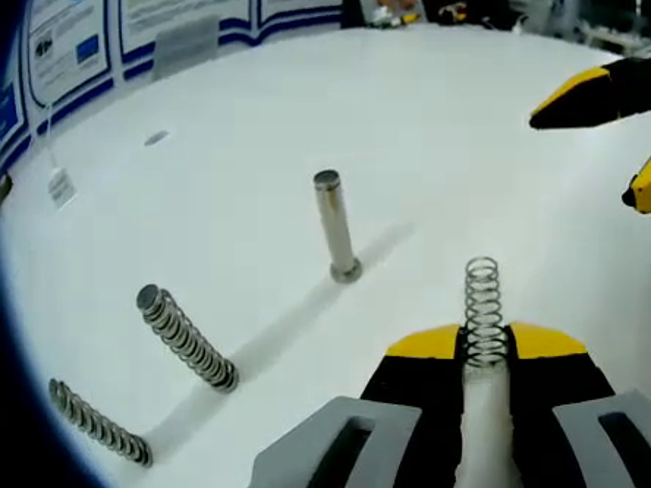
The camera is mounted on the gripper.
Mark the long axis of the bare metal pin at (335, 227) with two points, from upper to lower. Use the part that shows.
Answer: (325, 170) and (349, 282)
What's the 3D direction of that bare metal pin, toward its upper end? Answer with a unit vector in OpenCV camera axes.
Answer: x=-0.18, y=-0.70, z=-0.69
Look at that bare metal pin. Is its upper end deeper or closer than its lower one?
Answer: closer
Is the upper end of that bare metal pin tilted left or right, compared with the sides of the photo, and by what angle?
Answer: left by 12°
